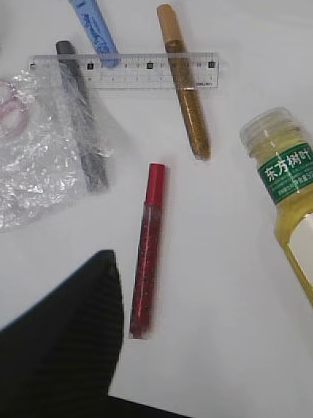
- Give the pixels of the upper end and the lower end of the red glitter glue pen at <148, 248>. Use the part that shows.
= <158, 164> and <138, 338>
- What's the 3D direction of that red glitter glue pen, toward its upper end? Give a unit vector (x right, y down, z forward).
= [0.10, -1.00, 0.00]
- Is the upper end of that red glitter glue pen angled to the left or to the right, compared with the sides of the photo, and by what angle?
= 6° right
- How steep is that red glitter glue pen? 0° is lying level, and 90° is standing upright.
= 0°
